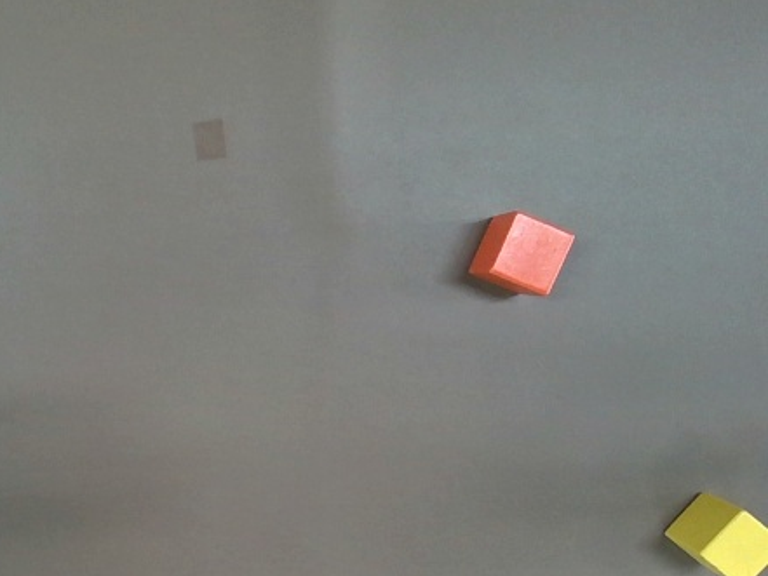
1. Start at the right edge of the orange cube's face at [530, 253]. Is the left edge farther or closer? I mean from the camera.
closer
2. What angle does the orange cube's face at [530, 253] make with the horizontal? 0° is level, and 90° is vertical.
1 deg
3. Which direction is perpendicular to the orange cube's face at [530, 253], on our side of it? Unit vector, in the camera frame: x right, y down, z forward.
(0.21, 0.03, -0.98)
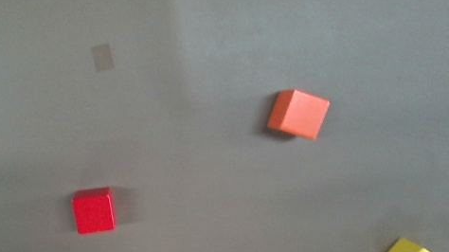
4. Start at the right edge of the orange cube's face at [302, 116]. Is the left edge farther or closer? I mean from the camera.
closer
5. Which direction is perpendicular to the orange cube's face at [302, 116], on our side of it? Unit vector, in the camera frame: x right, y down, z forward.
(0.23, 0.06, -0.97)
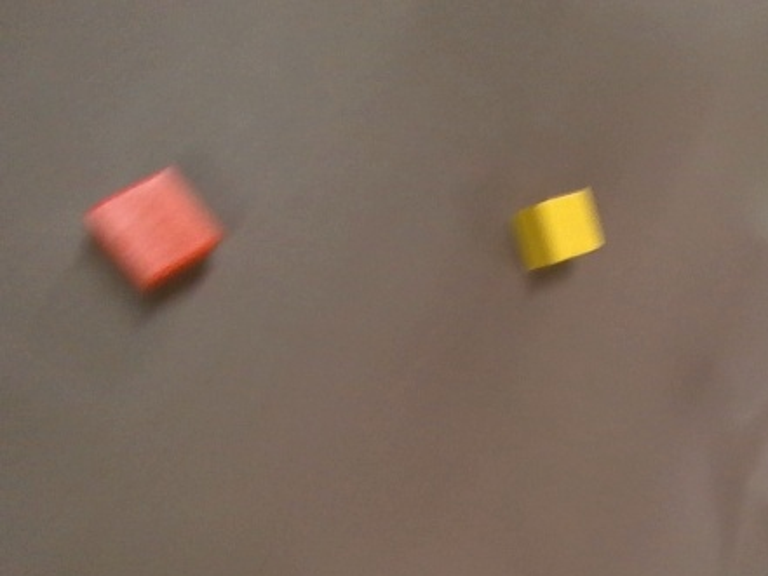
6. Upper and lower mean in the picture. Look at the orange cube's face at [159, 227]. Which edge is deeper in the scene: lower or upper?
upper
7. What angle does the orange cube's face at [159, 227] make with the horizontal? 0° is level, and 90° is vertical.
0 deg
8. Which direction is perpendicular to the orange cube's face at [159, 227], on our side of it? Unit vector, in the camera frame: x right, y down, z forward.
(0.31, -0.13, -0.94)
